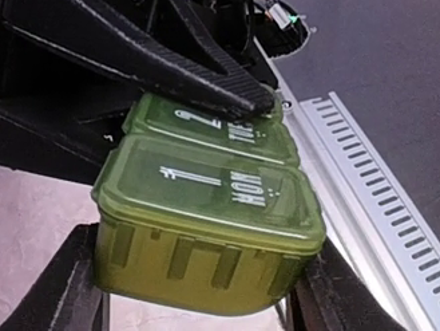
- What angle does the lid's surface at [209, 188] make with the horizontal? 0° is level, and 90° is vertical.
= 24°.
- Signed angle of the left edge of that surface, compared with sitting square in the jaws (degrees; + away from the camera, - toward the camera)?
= -13
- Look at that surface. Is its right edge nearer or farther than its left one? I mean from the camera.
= Farther.
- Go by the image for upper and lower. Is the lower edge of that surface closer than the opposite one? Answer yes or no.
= Yes.
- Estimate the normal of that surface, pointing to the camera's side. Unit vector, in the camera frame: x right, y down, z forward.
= (0.23, -0.84, -0.50)
